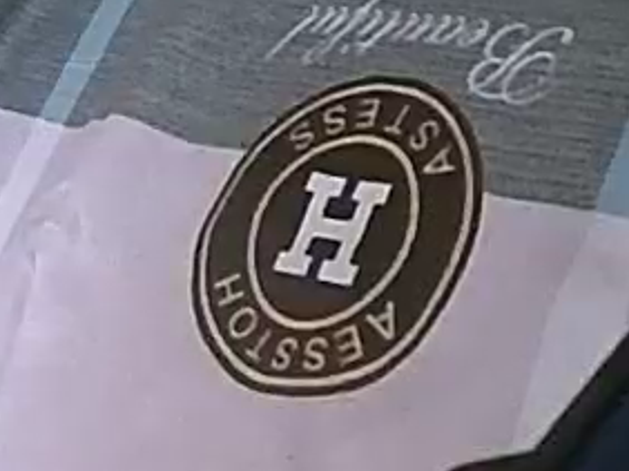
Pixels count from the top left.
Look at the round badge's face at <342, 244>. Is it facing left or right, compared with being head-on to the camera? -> Left
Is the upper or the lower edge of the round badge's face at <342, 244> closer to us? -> The lower edge
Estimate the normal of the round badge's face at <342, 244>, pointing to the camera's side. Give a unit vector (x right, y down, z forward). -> (-0.54, -0.49, -0.69)
